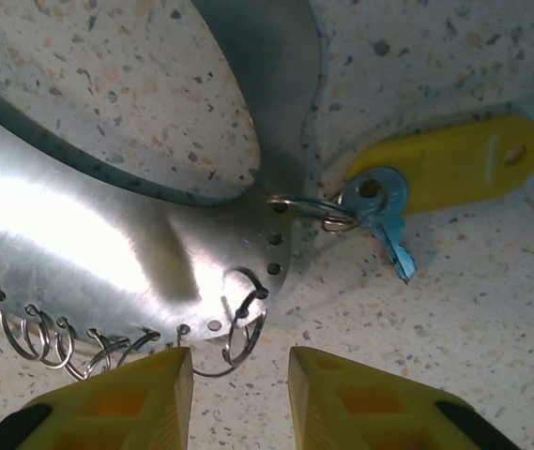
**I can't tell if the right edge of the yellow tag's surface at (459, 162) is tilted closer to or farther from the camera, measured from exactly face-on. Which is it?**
farther from the camera

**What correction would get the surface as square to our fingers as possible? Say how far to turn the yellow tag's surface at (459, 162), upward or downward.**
turn it downward by 2 degrees

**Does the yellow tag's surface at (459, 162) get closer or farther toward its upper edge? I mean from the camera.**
closer

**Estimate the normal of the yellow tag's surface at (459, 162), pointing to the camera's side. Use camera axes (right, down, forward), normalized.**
(0.10, 0.40, -0.91)

